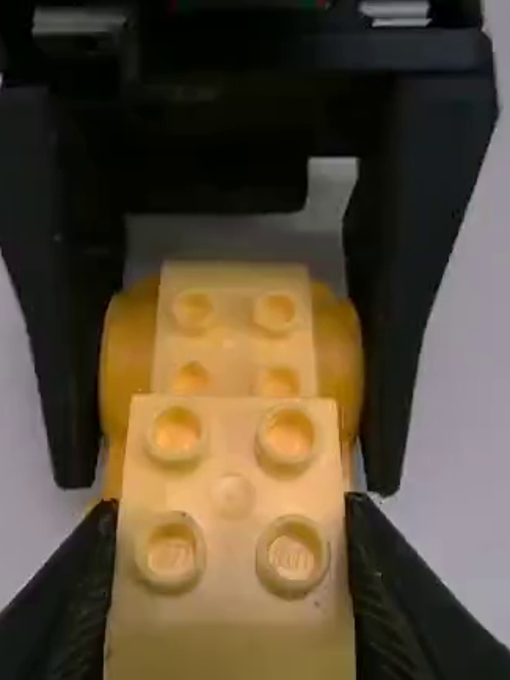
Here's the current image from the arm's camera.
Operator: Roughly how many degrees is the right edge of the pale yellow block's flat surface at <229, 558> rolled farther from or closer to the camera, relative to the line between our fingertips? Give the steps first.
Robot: Normal (right, down, forward): x=0.02, y=-0.42, z=-0.91
Line between the fingertips: x=1.00, y=-0.01, z=0.04
Result: 1° closer to the camera
